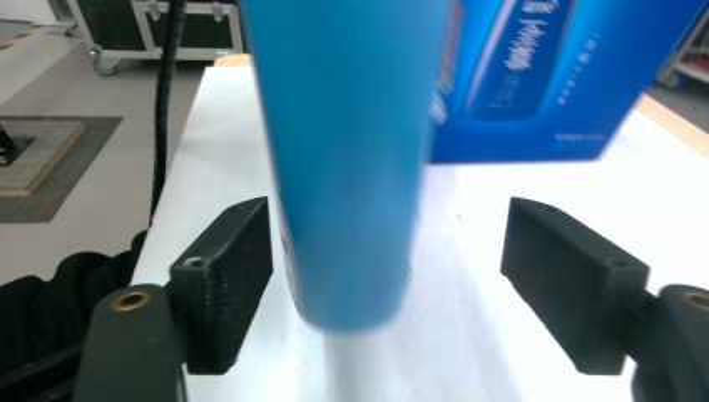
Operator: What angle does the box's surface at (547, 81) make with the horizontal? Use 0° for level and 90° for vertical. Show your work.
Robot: Normal (right, down, forward): x=0.14, y=0.68, z=-0.72
Up: x=0.06, y=-0.73, z=-0.68
Result: 90 degrees
